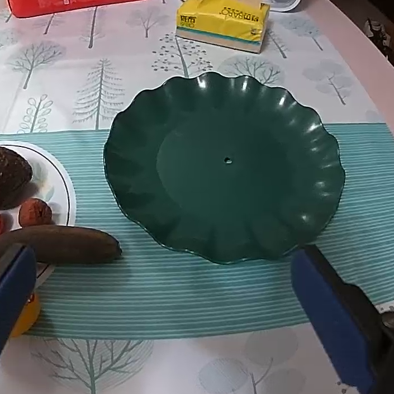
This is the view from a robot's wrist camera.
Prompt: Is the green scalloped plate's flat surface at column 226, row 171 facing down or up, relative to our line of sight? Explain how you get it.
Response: Normal (right, down, forward): x=0.05, y=-0.56, z=-0.83
Result: Up

